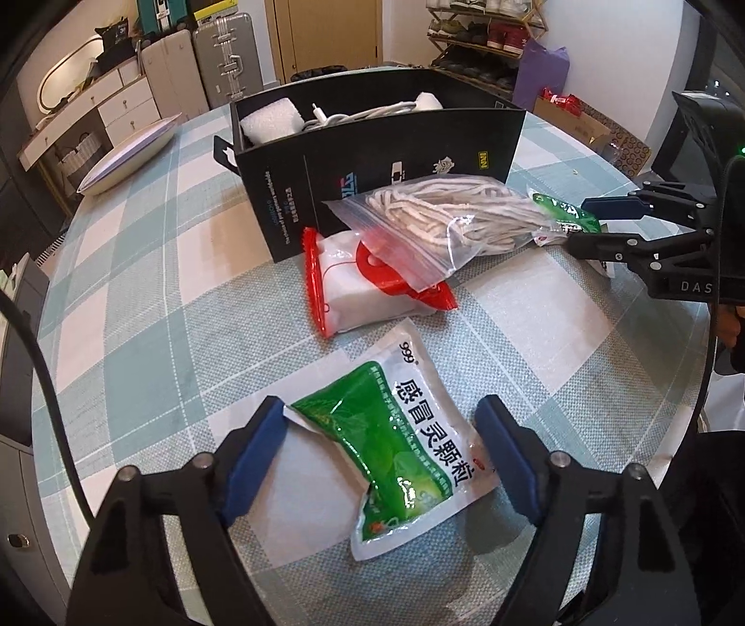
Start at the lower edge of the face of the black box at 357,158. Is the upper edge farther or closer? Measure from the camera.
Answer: Closer
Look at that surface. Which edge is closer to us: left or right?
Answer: The left edge
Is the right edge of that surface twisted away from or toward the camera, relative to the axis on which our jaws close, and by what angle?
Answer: Away from the camera by 26°
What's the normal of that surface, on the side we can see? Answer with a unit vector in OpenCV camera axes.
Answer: (0.42, 0.75, -0.50)
